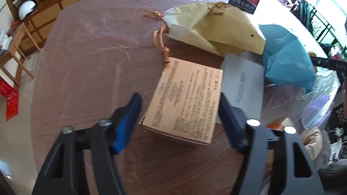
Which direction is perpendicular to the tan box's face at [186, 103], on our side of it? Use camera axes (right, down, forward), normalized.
x=0.01, y=-0.40, z=-0.92
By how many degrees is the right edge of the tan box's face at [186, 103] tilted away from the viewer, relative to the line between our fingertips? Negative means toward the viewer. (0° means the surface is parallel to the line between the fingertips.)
1
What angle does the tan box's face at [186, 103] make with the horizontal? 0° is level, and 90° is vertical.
3 degrees.
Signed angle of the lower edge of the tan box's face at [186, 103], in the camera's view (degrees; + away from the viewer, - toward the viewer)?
-21
